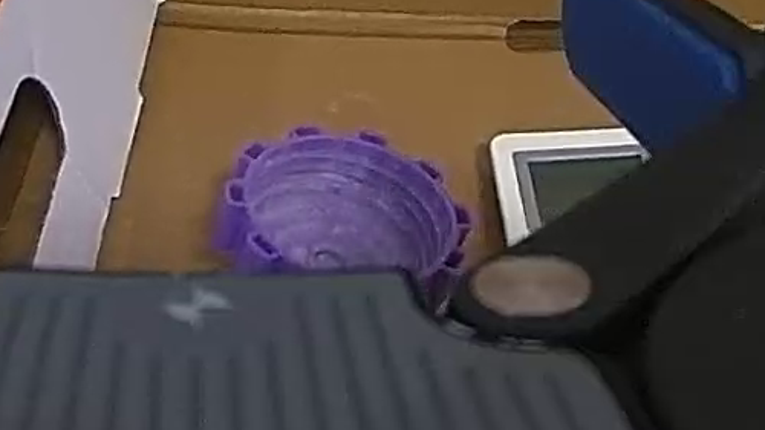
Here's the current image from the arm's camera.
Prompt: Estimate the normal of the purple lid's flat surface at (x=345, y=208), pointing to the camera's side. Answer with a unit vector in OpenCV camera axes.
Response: x=0.18, y=-0.43, z=-0.88

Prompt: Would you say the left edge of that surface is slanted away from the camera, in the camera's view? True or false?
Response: false

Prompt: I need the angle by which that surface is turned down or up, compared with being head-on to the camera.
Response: 26° up

